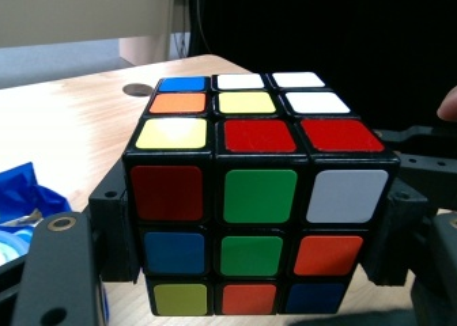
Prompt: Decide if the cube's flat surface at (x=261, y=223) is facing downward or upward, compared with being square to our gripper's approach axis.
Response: Downward.

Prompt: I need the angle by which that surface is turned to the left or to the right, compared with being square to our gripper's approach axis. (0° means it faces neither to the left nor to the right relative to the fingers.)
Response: To the left by 2°.

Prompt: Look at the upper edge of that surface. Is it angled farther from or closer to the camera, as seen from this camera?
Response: Closer to the camera.

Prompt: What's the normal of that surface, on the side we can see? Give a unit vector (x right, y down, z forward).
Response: [0.02, 0.49, -0.87]

